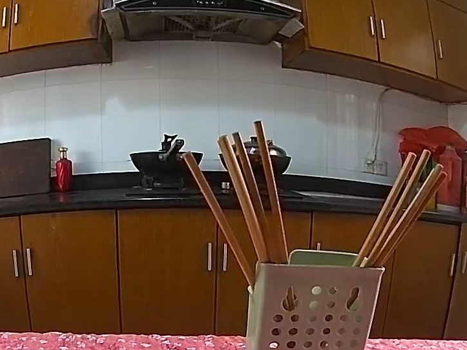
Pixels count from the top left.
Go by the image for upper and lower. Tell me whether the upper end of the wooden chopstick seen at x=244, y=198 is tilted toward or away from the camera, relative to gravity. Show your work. Ends: upper x=221, y=135; lower x=265, y=262
Axis, lower to upper (right, down, forward): (-0.31, -0.91, -0.29)
Up: (0.03, -1.00, 0.01)
Result: toward the camera
